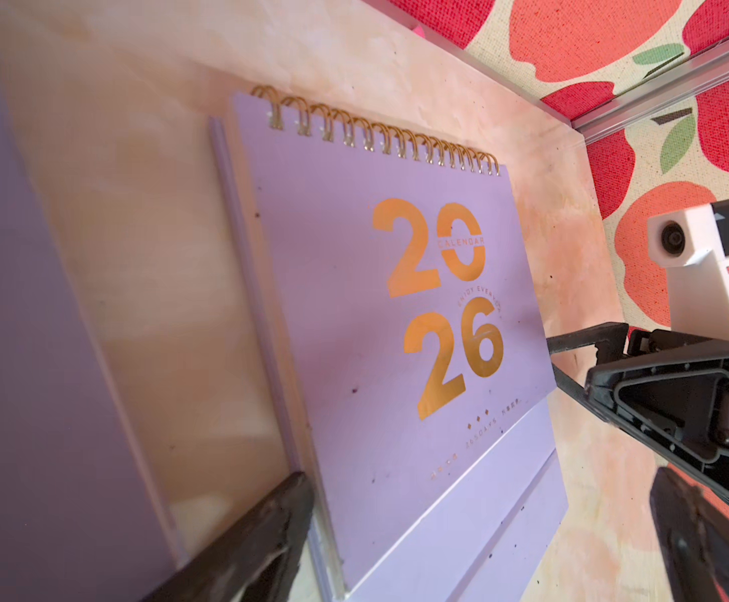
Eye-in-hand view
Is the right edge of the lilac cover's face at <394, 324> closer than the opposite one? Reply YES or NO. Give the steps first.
Normal (right, down, forward): (0.53, -0.16, -0.83)
Result: NO
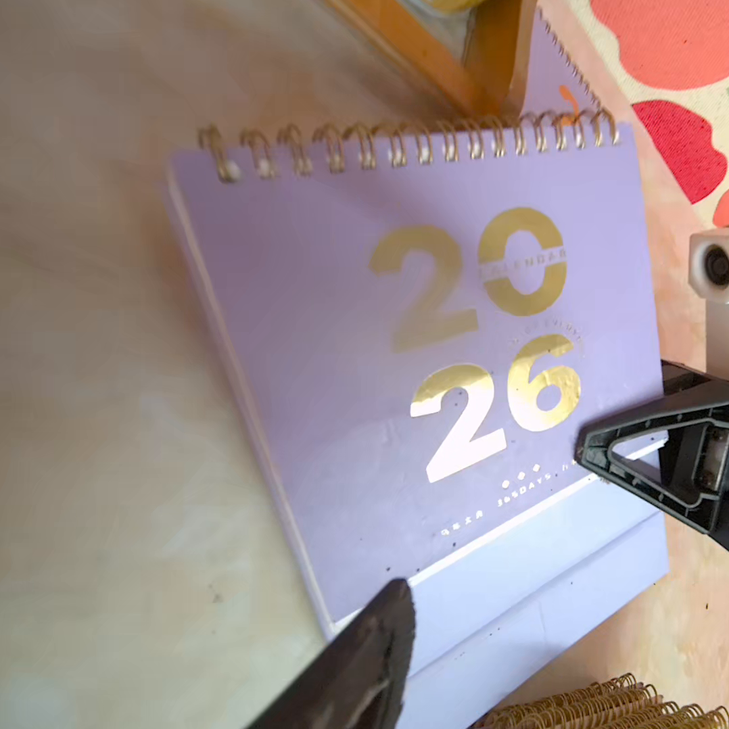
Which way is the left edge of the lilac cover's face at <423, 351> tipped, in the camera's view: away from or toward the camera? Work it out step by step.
Normal (right, down, forward): (0.14, 0.22, -0.96)
Result: toward
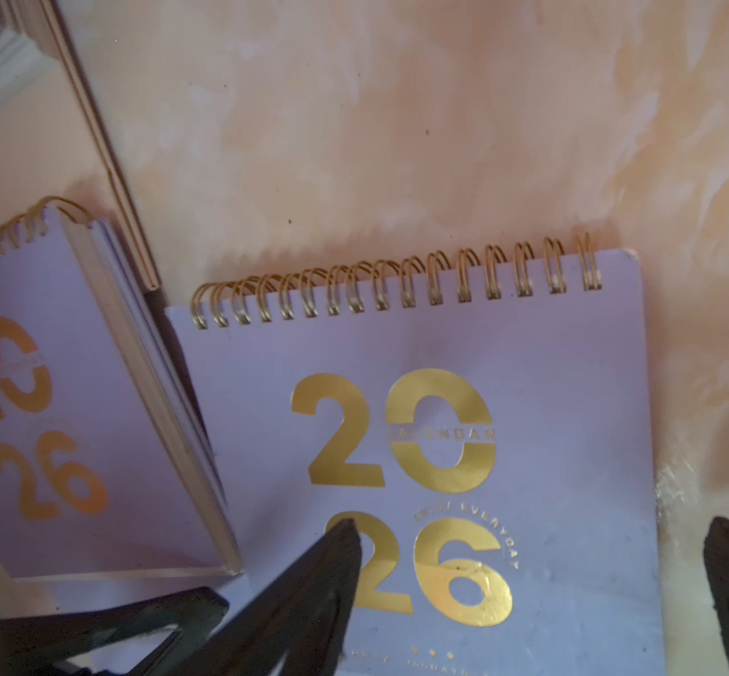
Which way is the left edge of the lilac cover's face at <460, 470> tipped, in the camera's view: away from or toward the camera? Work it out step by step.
Normal (right, down, forward): (-0.59, 0.26, -0.76)
Result: away
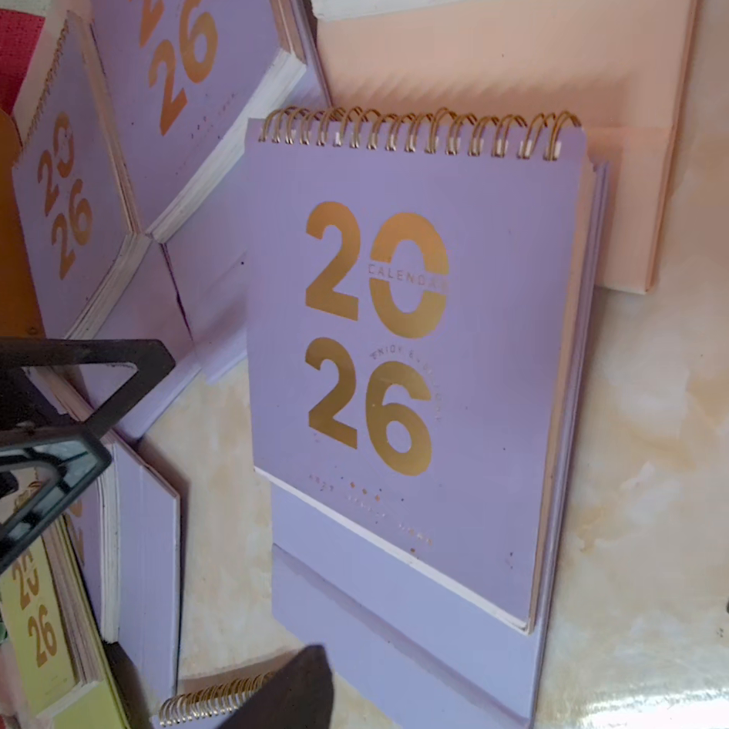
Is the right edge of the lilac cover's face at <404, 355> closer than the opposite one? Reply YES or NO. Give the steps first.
Normal (right, down, forward): (-0.77, 0.11, -0.63)
Result: YES
